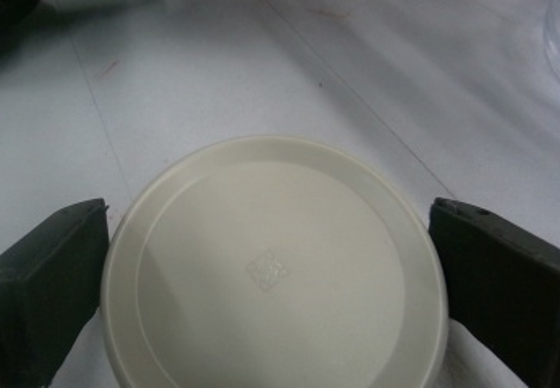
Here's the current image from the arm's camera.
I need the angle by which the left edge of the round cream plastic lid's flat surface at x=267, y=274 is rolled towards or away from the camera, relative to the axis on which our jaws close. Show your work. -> Normal (right, down, forward): x=0.06, y=-0.47, z=-0.88
Line between the fingertips: x=0.99, y=0.01, z=0.14
Result: away by 4 degrees
